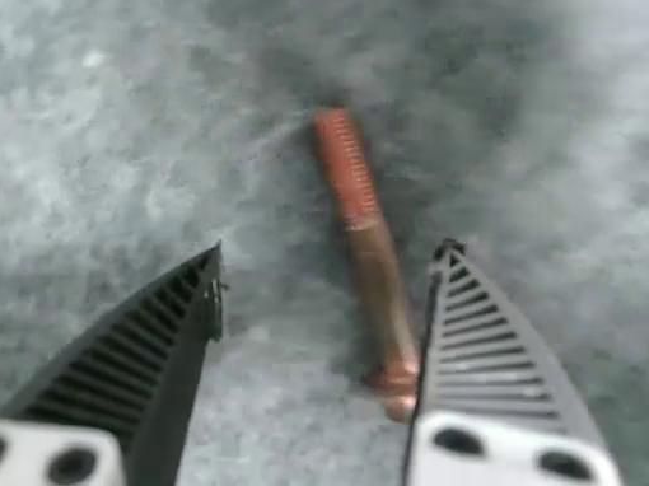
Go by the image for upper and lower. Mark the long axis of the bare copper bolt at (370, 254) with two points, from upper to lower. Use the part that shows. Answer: (331, 105) and (413, 418)
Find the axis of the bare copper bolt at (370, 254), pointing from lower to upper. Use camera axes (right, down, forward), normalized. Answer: [-0.24, -0.96, -0.13]
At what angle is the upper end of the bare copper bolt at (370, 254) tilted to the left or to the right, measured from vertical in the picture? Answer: 15 degrees to the left
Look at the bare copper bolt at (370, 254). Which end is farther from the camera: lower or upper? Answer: the lower end
